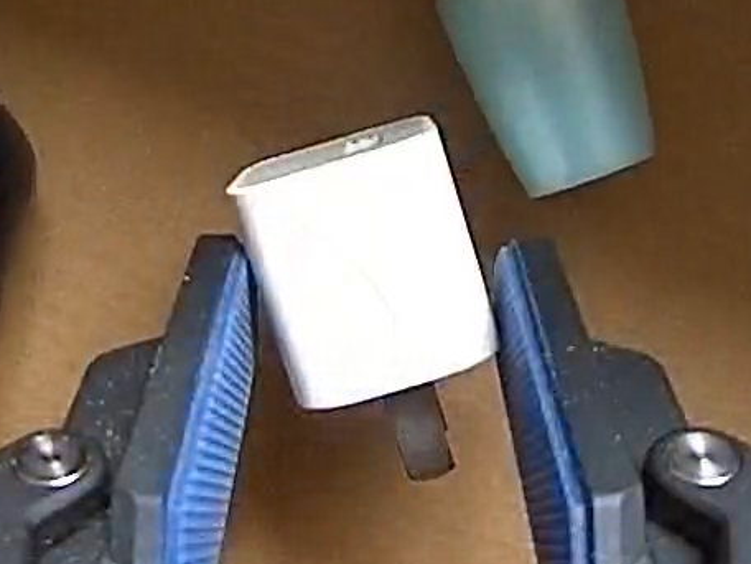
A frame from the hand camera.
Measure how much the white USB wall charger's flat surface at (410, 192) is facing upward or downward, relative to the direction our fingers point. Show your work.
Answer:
Normal (right, down, forward): [0.06, 0.01, -1.00]
Fingers: [0.00, -0.51, 0.86]
Result: 30 deg up
